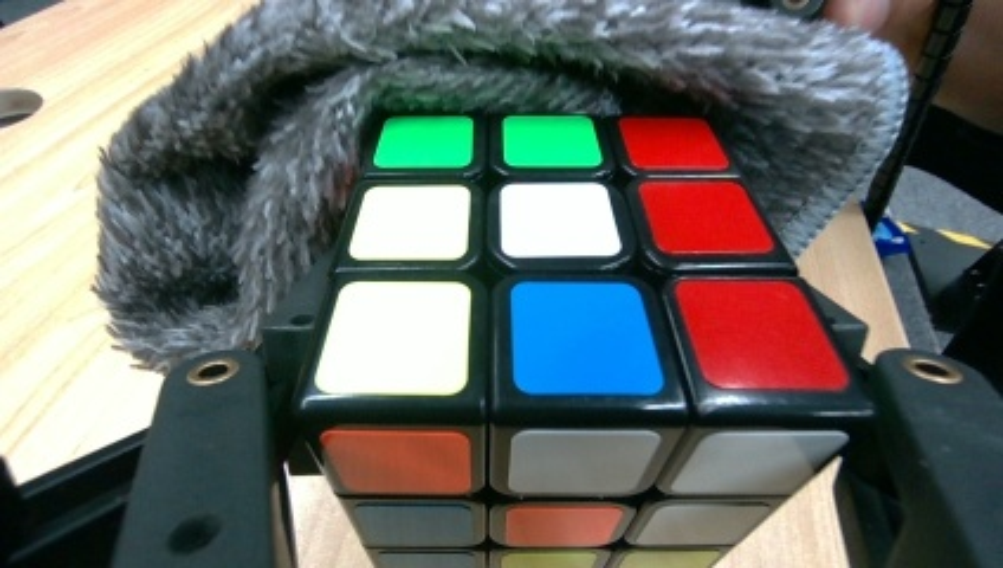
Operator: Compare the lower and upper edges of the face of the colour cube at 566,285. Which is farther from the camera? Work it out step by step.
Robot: Normal (right, down, forward): (-0.01, -0.63, -0.78)
Result: Upper
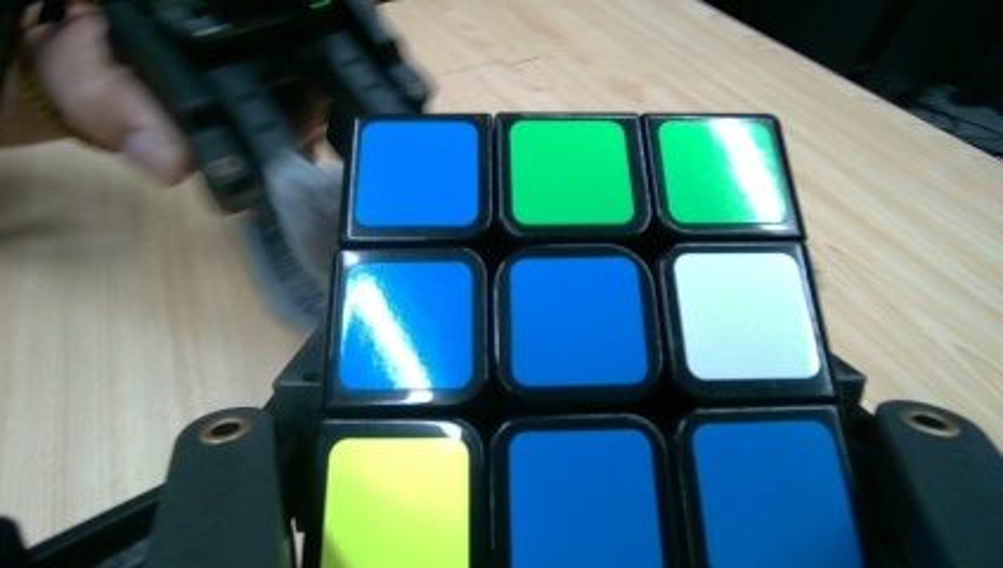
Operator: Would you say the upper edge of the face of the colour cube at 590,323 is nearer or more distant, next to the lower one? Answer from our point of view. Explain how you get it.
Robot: Normal (right, down, forward): (-0.01, -0.31, -0.95)
Result: More distant
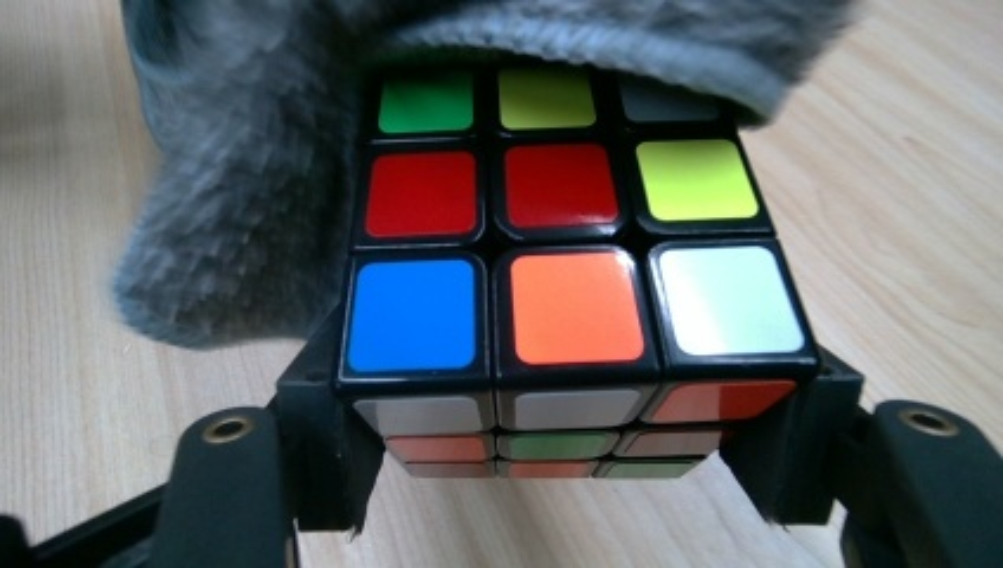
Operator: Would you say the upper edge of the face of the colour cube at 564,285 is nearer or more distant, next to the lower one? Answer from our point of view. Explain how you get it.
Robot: Normal (right, down, forward): (-0.03, -0.44, -0.90)
Result: More distant
